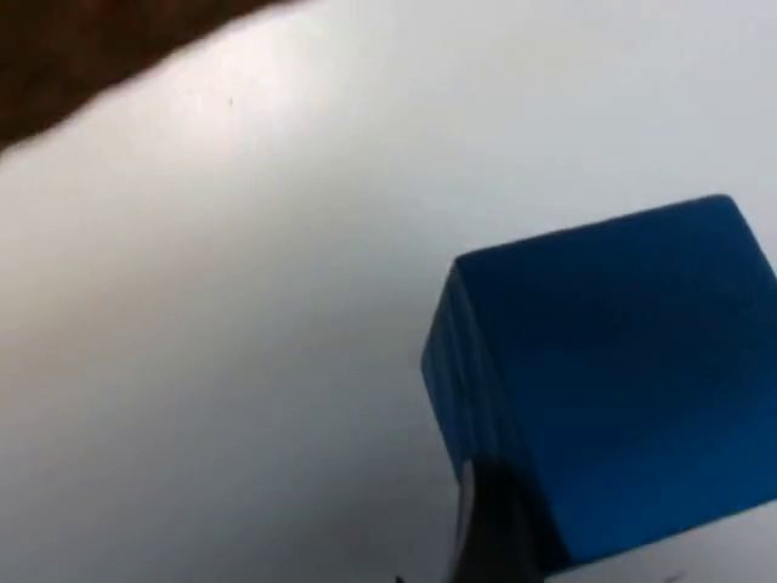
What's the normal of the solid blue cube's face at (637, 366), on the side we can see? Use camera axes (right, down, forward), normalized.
[0.08, -0.43, -0.90]
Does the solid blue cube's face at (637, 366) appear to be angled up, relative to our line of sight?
yep
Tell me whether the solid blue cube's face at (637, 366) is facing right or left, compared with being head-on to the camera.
right
